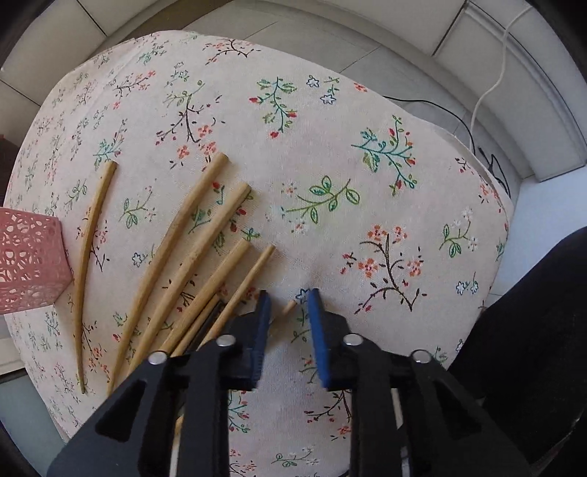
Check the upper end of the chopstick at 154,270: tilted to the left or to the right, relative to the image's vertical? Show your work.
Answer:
Ends: upper 224,154; lower 109,395
Result: To the right
